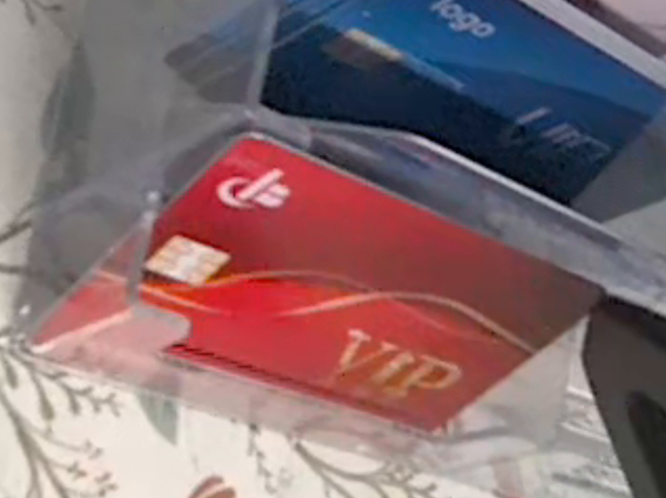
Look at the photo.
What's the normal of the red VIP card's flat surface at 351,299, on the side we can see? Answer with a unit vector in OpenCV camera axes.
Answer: (0.20, 0.80, -0.57)
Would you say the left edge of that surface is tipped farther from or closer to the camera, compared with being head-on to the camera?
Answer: Closer to the camera.
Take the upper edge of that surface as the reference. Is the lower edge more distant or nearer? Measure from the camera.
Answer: More distant.
